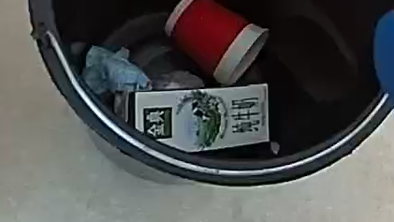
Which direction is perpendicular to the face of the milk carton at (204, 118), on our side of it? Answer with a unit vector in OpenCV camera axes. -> [0.54, 0.04, -0.84]
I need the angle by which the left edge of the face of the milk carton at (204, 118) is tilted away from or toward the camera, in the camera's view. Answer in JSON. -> {"direction": "toward", "degrees": 33}
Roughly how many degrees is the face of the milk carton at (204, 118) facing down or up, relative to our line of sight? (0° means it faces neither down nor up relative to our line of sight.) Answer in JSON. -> {"direction": "down", "degrees": 4}
